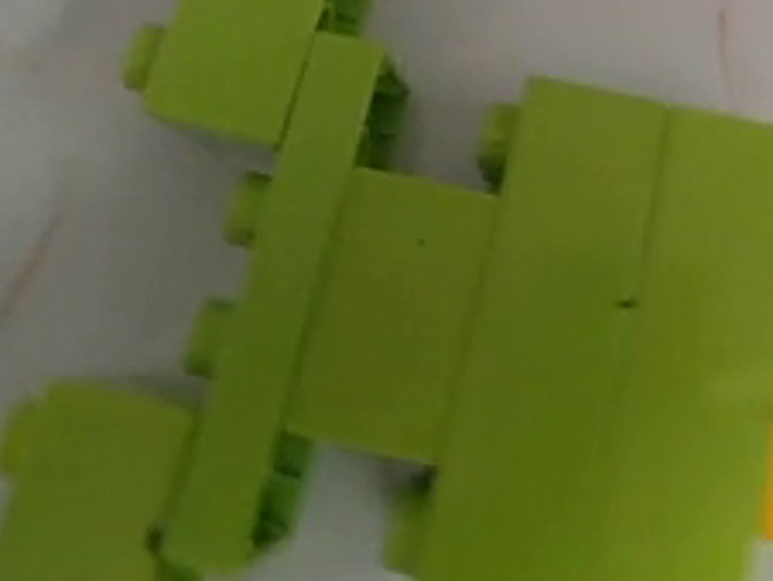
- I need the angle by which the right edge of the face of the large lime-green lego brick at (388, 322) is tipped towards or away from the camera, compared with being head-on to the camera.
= Towards by 7 degrees
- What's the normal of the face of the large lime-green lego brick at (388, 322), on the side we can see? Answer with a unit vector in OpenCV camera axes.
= [-0.12, -0.02, -0.99]
